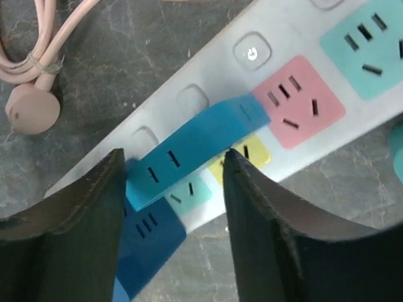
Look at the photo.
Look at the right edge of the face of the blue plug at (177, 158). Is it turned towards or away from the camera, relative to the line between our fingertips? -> towards the camera
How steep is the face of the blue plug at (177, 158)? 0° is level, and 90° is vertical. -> 18 deg
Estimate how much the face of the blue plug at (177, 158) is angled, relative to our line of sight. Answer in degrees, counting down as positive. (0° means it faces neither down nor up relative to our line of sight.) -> 3
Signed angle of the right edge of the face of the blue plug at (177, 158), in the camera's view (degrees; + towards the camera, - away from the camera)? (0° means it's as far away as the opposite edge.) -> 23
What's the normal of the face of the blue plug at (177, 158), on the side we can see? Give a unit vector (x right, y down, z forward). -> [-0.33, 0.03, -0.94]
